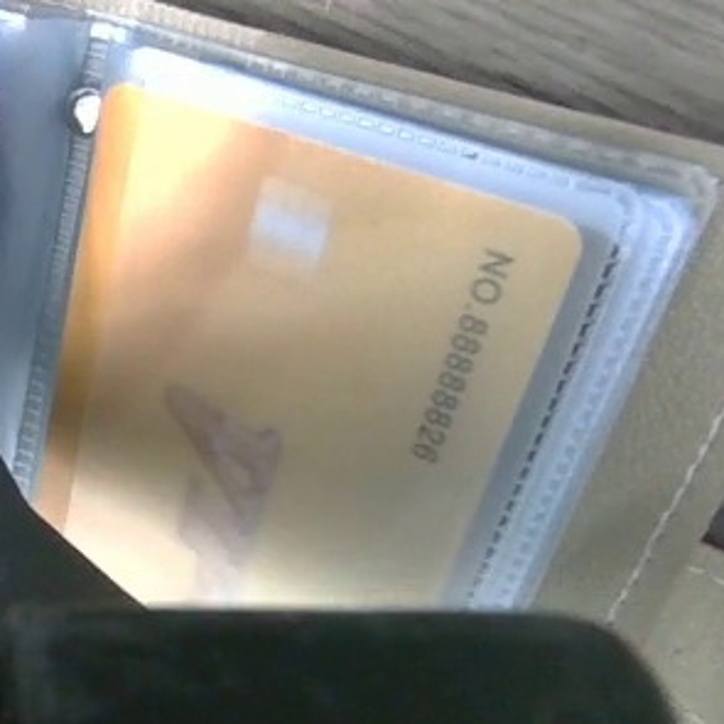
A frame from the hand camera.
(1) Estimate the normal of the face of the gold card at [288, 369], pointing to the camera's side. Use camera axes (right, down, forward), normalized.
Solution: (-0.29, 0.27, -0.92)
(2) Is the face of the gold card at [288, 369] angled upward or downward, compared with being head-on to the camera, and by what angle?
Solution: Downward by 17 degrees
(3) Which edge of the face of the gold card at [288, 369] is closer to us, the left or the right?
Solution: The right edge
